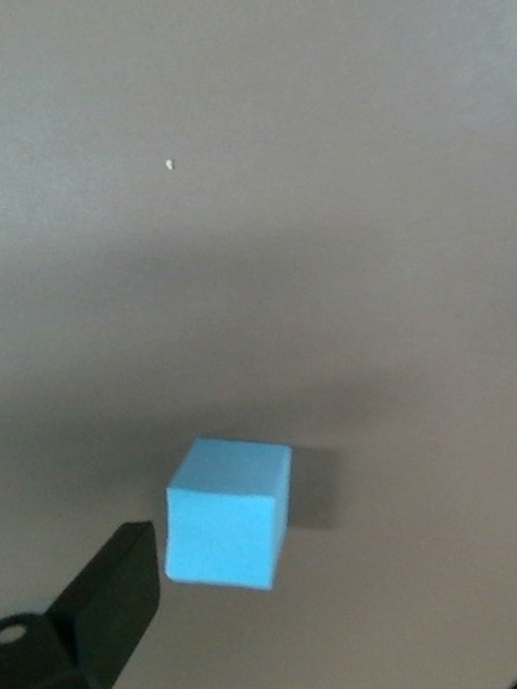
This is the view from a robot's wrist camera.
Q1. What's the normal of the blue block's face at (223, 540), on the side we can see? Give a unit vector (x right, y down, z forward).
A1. (-0.13, 0.17, -0.98)

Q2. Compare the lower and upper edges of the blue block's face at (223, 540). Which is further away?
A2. Lower.

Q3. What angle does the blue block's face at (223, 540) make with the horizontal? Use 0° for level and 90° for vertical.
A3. 9 degrees.

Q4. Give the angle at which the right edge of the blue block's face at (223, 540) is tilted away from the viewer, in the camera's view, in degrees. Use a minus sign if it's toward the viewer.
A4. -10

